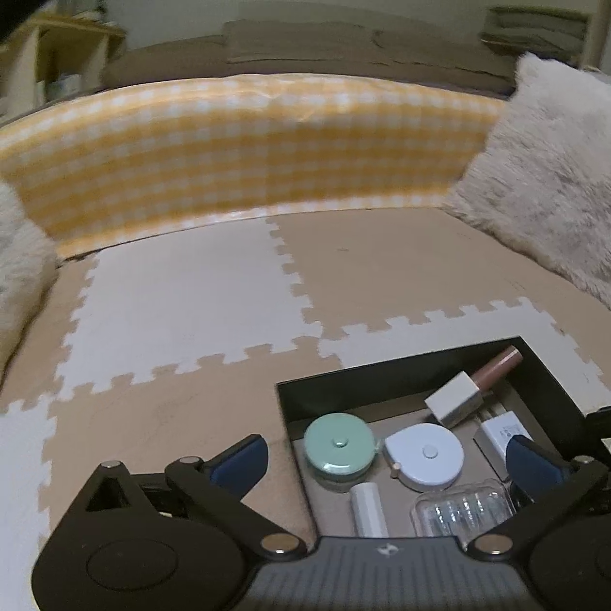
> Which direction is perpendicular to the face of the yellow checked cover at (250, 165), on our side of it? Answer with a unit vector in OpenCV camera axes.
x=0.23, y=0.78, z=-0.58
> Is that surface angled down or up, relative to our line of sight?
down
